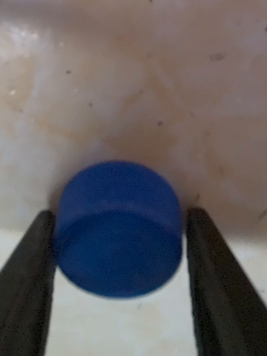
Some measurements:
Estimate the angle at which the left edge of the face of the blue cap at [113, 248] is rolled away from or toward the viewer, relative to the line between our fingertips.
Away from the viewer by 1°.
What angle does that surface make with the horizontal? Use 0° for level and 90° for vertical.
3°.
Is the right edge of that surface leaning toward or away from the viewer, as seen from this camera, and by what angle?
Toward the viewer by 3°.
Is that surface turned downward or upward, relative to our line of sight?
Downward.
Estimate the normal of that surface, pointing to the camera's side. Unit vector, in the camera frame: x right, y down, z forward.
(0.01, 0.66, -0.75)
